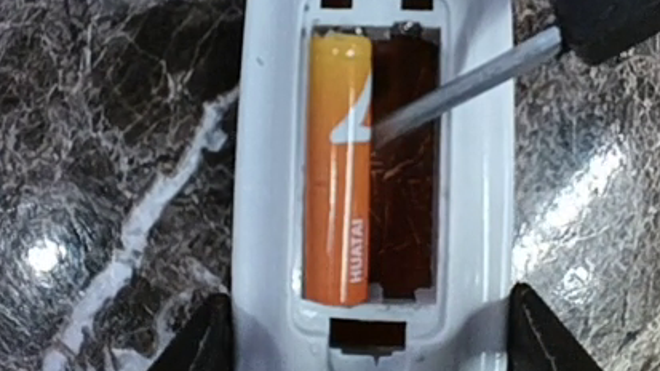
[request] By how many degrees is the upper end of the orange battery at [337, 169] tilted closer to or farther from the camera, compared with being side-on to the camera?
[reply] Closer by 5 degrees
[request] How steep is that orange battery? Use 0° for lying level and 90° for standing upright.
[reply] 3 degrees
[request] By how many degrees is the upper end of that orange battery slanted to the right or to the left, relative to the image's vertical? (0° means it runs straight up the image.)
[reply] Right by 1 degree
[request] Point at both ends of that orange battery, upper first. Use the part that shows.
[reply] [341, 33] and [334, 305]
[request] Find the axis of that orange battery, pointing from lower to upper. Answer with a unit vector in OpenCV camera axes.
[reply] (0.03, -0.99, -0.11)
